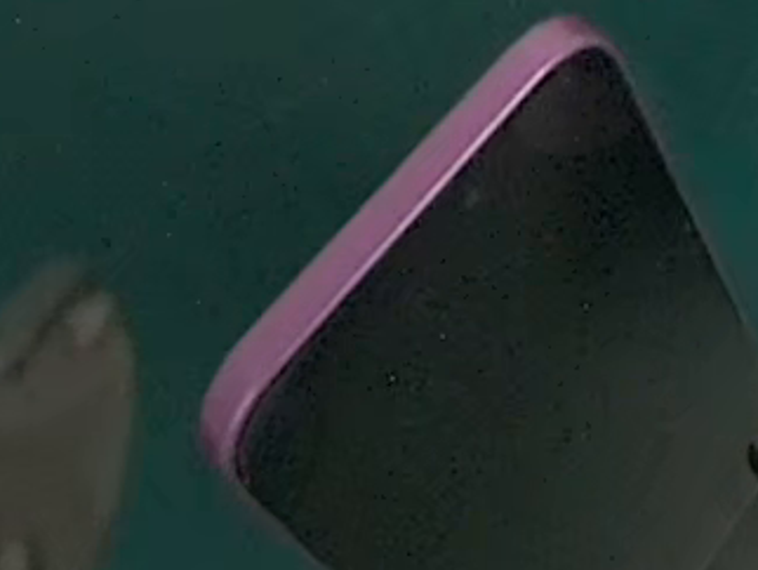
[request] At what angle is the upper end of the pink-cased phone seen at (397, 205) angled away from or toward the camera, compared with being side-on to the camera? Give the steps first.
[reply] Ends: upper (578, 7); lower (188, 433)
Axis, lower to upper (right, down, forward): [0.71, -0.70, 0.05]
Result: 5 degrees away.
